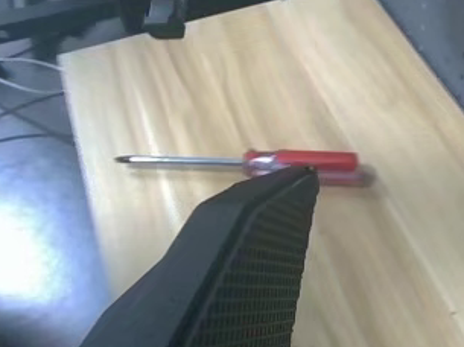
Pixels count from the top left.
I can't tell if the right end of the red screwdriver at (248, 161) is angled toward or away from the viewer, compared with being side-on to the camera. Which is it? Toward the viewer
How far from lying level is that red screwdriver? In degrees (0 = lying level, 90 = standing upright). 6°
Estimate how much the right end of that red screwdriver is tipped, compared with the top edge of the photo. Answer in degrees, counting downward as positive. 0
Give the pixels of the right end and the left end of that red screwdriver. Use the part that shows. (366, 162) and (116, 161)
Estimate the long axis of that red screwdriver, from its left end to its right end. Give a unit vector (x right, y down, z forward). x=0.93, y=0.02, z=-0.36
